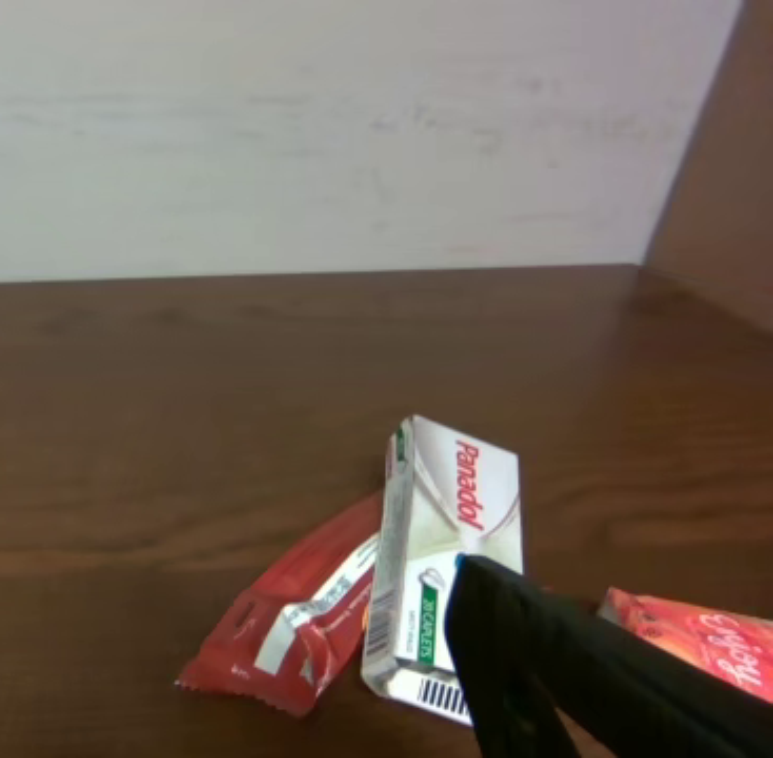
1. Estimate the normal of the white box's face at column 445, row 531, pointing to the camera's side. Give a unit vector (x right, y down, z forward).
(0.43, -0.63, -0.64)
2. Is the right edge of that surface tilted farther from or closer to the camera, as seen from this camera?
Farther
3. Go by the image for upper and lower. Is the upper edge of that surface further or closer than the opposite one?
Further
